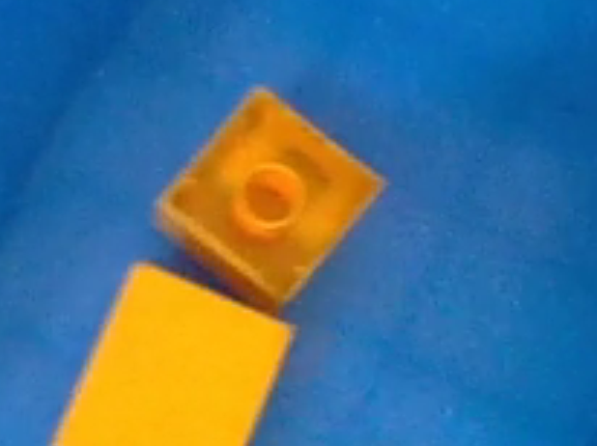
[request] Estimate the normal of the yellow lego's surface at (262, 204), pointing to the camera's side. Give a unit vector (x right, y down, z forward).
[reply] x=0.04, y=-0.28, z=-0.96
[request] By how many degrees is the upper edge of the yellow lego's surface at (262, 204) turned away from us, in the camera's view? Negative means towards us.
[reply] 17
